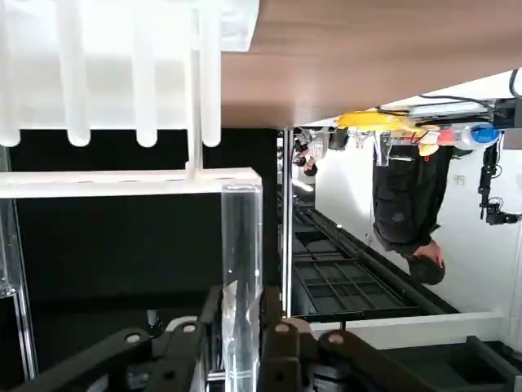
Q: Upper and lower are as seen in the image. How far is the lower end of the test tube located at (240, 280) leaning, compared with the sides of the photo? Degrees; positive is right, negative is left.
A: 0
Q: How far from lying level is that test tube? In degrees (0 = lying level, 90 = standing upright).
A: 87°
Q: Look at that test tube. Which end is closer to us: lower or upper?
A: the upper end
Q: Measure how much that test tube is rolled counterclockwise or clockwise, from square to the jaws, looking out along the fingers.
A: clockwise by 1°
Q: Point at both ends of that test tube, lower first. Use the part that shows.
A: (240, 391) and (240, 184)
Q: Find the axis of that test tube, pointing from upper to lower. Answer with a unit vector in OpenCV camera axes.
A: x=-0.01, y=0.99, z=0.10
